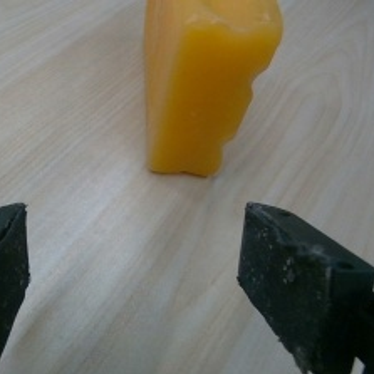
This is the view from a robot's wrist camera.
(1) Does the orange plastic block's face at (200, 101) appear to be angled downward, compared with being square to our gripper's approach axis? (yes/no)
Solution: yes
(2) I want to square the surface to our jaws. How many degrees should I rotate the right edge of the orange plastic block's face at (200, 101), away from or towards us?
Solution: turn it away from us by 6 deg
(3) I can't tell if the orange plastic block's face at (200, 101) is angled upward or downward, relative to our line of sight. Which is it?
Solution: down
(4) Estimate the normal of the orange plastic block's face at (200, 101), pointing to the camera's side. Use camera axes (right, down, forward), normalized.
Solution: x=0.01, y=0.84, z=-0.55
